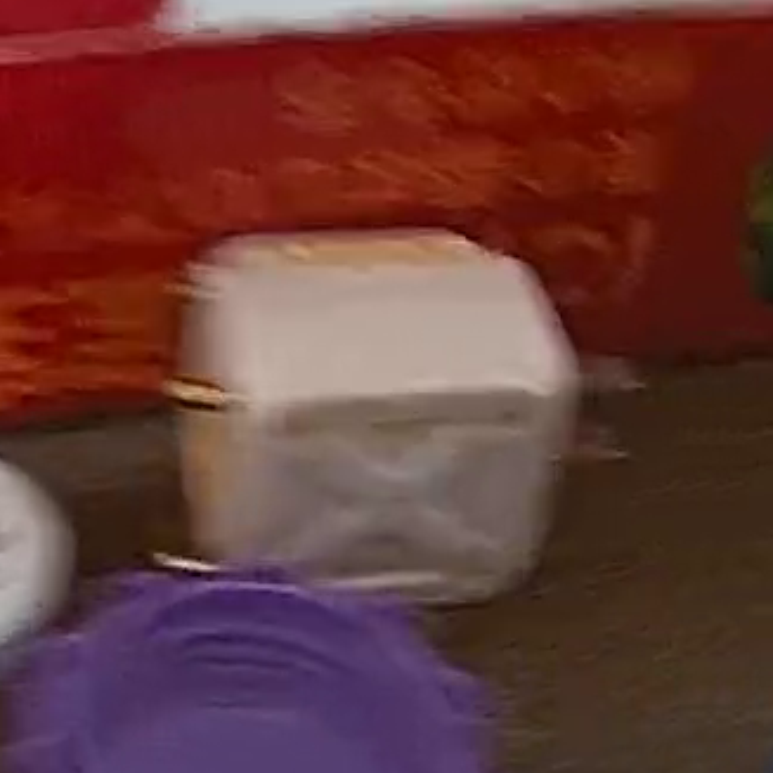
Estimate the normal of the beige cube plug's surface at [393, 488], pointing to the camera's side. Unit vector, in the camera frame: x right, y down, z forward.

x=0.24, y=0.61, z=-0.76

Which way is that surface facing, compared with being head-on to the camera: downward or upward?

Downward

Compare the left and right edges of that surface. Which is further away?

The right edge

